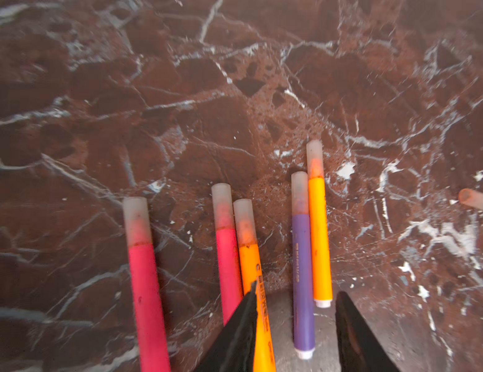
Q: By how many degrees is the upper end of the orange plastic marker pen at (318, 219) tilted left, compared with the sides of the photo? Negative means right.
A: 4
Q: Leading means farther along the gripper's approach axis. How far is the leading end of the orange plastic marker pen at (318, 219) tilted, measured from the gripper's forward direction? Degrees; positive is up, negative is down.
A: 46
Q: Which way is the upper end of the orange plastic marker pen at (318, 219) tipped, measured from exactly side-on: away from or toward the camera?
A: Away
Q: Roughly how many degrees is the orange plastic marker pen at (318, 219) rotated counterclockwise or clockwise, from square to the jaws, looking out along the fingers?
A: 3 deg counterclockwise
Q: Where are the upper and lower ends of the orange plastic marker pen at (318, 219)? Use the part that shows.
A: (313, 140) and (324, 307)
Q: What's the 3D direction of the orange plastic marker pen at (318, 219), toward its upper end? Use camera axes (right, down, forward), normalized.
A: (0.03, -0.95, 0.30)
